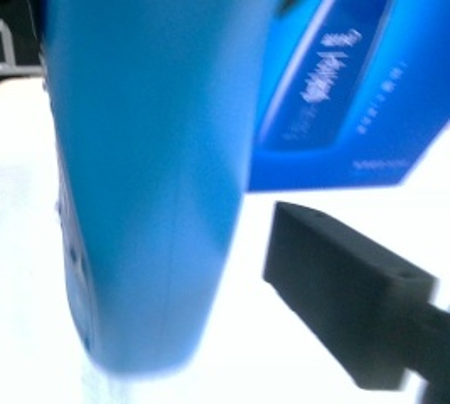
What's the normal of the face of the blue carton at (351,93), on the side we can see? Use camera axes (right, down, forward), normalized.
[0.32, 0.69, -0.65]
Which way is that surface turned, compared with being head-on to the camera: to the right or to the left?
to the right
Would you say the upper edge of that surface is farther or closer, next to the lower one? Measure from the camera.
closer
